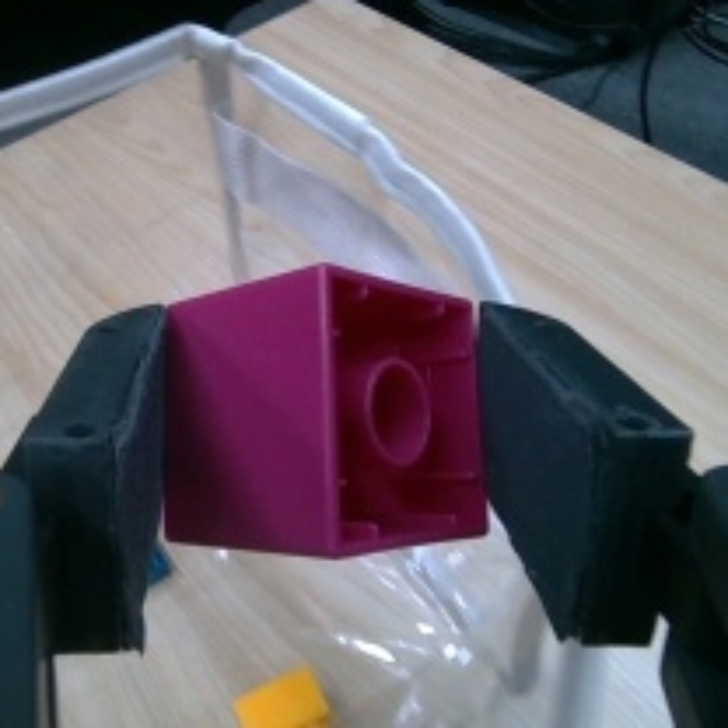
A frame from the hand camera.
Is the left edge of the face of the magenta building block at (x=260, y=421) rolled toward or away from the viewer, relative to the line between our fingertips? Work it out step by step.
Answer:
Normal (right, down, forward): [-0.50, -0.01, -0.87]
Line between the fingertips: [0.99, 0.00, 0.14]
Result: away
